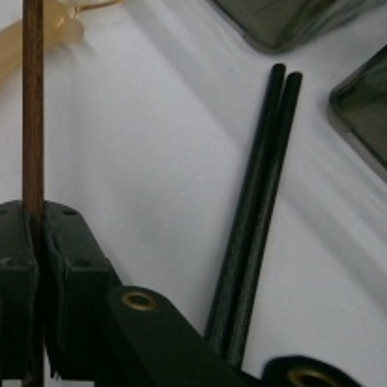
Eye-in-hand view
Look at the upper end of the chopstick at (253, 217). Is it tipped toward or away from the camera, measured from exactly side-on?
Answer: Away
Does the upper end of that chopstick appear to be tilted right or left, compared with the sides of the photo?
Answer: Right
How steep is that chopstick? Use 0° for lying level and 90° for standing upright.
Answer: 1 deg
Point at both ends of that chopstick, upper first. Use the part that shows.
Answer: (289, 64) and (219, 361)
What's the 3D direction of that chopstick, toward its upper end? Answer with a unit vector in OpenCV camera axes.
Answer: x=0.22, y=-0.83, z=0.51
